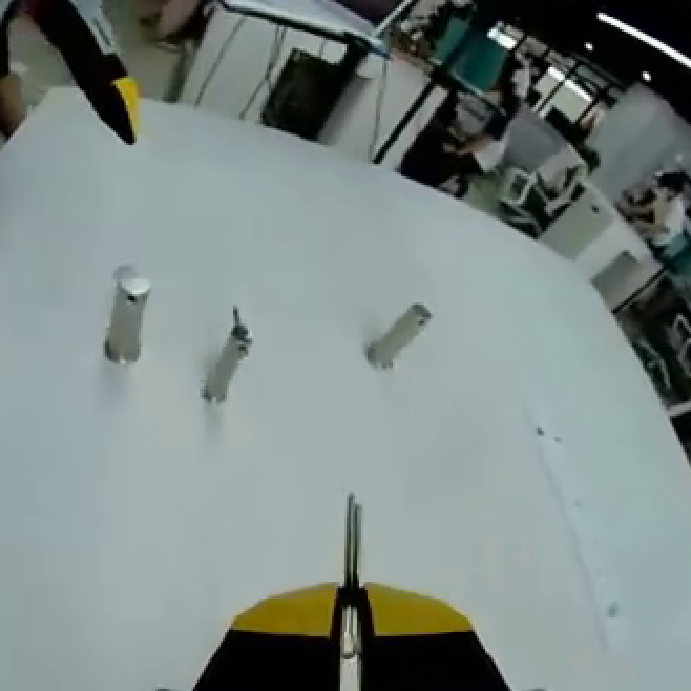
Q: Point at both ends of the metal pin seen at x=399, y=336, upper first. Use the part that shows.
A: x=426, y=308 and x=371, y=363
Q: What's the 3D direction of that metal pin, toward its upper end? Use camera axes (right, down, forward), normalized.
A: x=0.53, y=-0.60, z=-0.60
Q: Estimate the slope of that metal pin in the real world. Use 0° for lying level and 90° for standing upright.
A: 87°
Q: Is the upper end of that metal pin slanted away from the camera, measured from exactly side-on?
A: no
